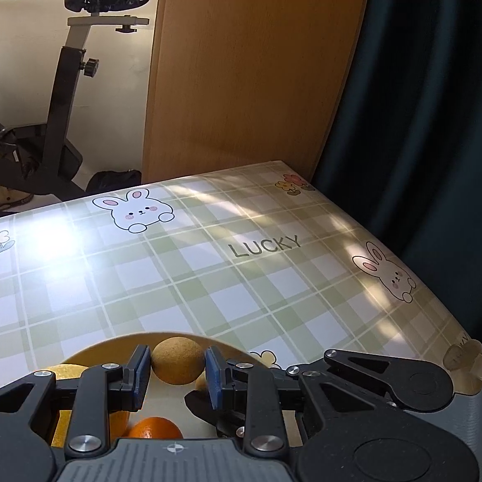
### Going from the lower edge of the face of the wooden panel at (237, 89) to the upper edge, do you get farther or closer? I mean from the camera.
closer

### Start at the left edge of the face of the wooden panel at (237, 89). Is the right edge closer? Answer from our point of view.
no

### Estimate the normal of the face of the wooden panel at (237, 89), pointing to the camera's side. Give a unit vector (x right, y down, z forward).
x=0.12, y=0.66, z=-0.74

